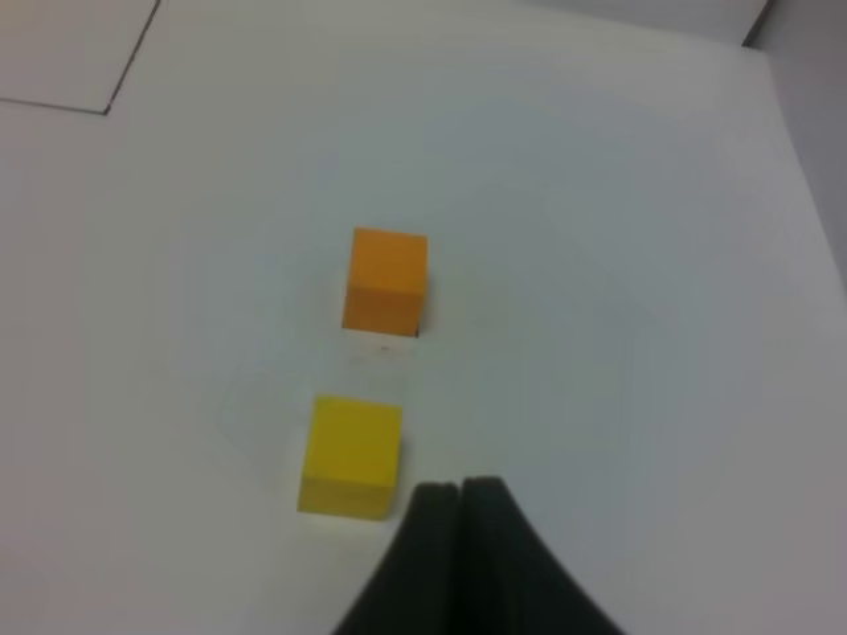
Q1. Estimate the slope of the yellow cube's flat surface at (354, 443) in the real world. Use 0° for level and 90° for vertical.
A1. 7 degrees

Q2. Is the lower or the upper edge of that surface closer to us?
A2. lower

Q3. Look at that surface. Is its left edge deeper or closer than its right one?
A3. closer

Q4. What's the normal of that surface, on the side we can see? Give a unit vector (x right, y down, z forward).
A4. (0.24, -0.50, -0.83)

